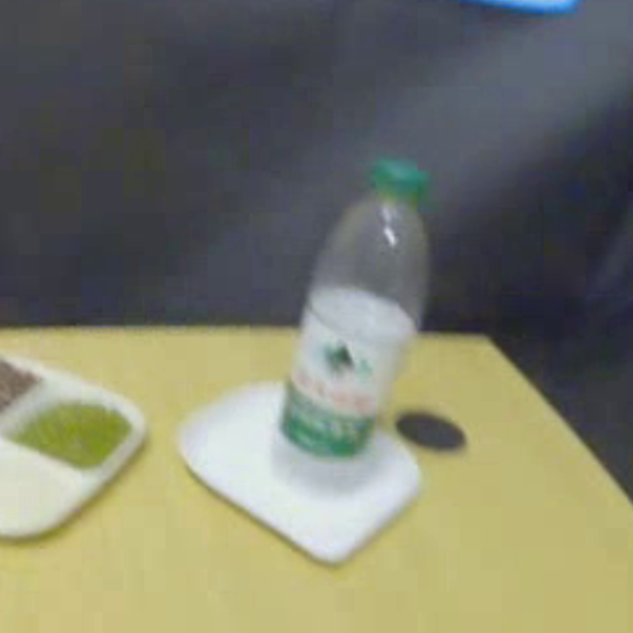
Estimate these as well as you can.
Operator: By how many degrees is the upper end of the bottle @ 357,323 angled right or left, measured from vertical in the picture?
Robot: right by 16°
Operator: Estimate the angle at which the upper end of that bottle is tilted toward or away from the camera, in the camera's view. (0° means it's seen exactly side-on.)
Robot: toward the camera by 13°
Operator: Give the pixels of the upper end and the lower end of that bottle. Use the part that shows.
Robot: 398,161 and 309,484
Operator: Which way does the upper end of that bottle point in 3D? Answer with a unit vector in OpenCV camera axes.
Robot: [0.23, -0.95, -0.22]
